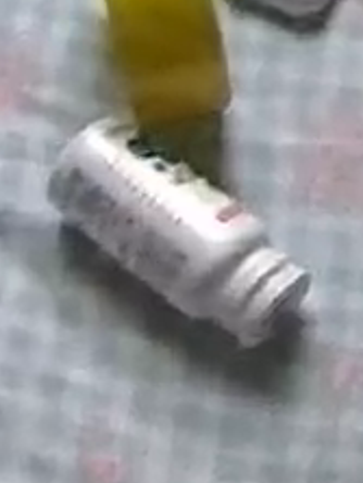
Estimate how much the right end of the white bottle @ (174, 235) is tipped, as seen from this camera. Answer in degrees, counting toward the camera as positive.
12
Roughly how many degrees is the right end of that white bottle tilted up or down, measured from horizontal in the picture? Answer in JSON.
{"direction": "down", "degrees": 36}
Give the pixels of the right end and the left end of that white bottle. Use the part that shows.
(288, 316) and (63, 150)
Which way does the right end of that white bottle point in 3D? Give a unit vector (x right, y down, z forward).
x=0.78, y=0.59, z=-0.20
